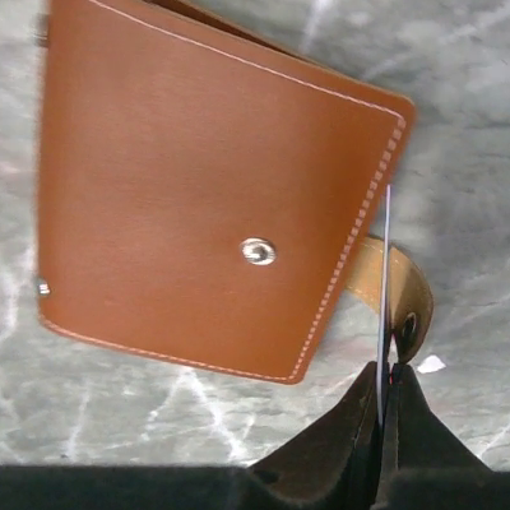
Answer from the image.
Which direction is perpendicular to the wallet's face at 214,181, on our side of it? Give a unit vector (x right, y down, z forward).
(-0.14, 0.56, -0.82)
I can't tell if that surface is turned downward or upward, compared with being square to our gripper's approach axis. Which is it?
upward
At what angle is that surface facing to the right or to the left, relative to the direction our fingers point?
5° to the right
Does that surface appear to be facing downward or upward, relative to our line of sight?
downward
